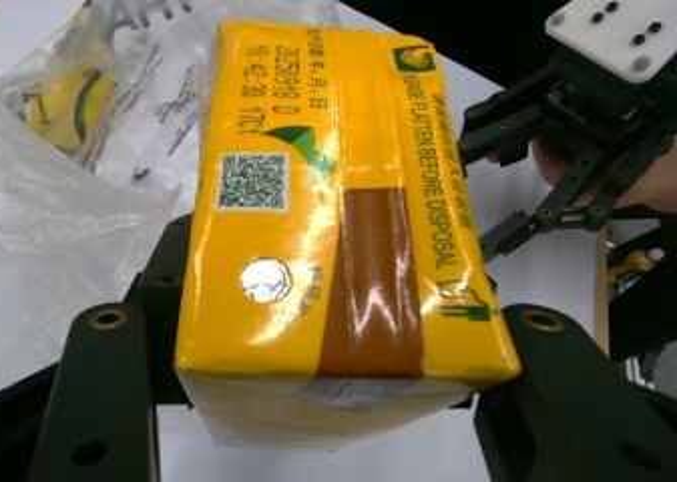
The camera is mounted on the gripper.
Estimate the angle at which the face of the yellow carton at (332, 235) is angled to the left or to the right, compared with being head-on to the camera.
right by 13 degrees
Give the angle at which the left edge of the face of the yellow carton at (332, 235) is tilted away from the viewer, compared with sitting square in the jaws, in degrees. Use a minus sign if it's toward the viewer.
-2
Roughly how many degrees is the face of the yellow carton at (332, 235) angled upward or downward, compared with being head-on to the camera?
up by 26 degrees
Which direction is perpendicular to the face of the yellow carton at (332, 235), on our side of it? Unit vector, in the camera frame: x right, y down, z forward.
x=0.22, y=-0.42, z=-0.88
